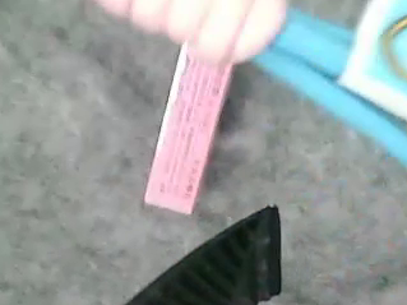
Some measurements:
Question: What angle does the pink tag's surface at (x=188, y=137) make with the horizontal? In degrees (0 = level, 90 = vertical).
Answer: 2°

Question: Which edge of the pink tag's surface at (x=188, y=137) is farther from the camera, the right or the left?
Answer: Left

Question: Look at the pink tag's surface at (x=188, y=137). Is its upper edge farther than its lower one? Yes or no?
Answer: No

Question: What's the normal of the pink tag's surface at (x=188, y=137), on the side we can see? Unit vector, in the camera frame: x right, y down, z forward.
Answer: (-0.14, 0.35, -0.93)

